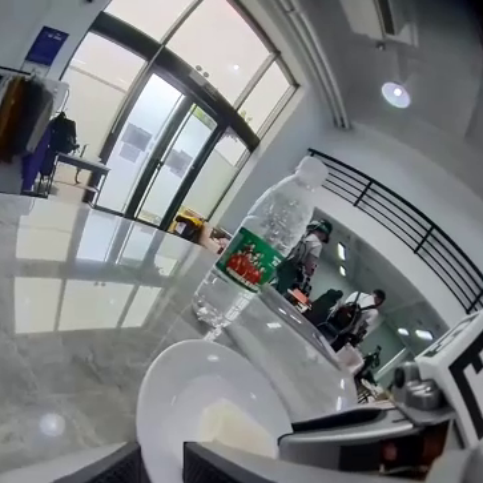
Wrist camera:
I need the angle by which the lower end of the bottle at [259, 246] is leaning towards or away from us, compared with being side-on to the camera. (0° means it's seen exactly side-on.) Towards by 6°
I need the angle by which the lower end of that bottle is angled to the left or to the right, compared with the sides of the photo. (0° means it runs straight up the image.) Left by 34°
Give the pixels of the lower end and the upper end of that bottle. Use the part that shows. [205, 323] and [317, 158]
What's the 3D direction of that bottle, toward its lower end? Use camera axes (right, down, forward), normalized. [-0.54, 0.84, -0.06]
